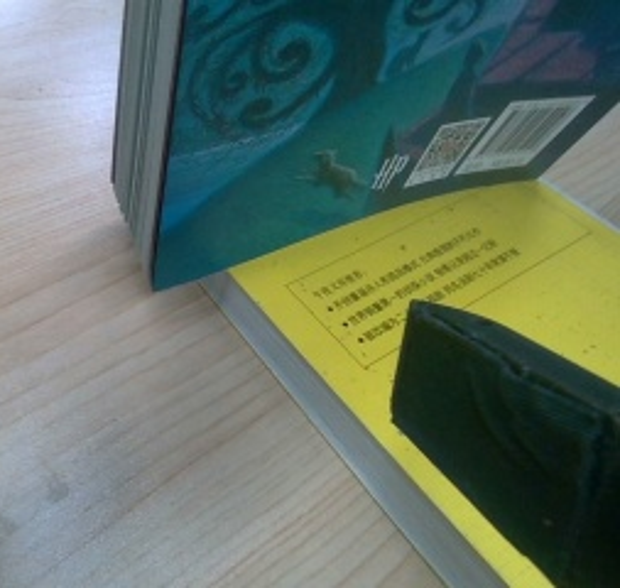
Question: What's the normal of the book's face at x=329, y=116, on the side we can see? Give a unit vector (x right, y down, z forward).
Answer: x=0.58, y=0.69, z=-0.43

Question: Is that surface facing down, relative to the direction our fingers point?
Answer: Yes.

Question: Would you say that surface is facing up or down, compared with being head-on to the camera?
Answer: Down.

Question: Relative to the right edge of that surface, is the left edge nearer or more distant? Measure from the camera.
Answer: Nearer.

